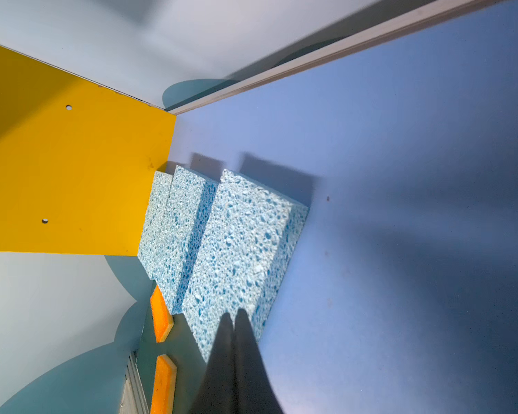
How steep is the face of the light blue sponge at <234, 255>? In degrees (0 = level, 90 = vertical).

2 degrees.

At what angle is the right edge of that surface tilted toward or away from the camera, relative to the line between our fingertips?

Toward by 53 degrees.

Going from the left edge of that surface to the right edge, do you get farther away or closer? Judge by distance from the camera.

Closer.

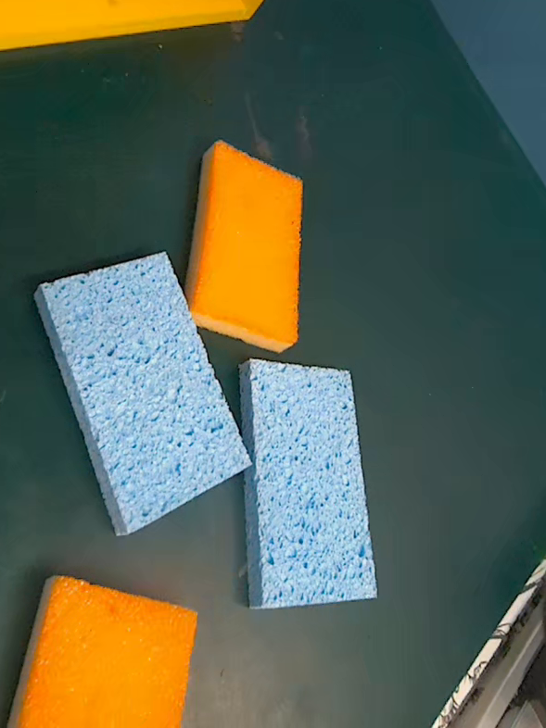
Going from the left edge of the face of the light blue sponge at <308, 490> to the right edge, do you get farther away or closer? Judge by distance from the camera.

Farther away.

